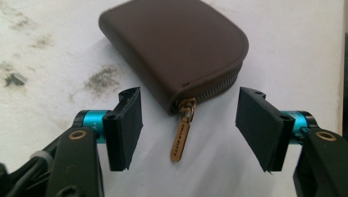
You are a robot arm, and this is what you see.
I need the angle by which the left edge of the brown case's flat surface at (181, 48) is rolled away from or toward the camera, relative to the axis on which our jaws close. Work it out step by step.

Normal (right, down, forward): x=0.05, y=-0.52, z=-0.85
Line between the fingertips: x=1.00, y=0.00, z=0.00
Result: toward by 3 degrees

